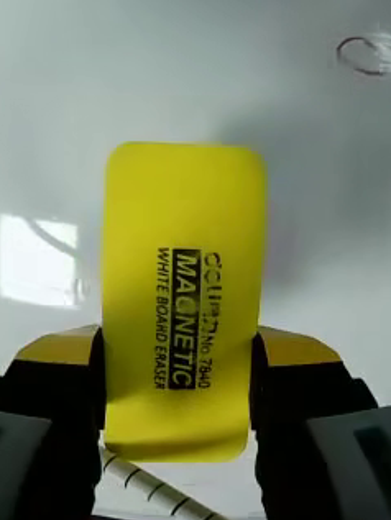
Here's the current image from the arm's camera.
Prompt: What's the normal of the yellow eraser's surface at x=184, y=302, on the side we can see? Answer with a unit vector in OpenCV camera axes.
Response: (0.07, 0.09, -0.99)

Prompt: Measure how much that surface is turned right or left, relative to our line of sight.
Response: Right by 2 deg.

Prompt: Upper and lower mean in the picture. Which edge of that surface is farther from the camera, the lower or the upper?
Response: Lower.

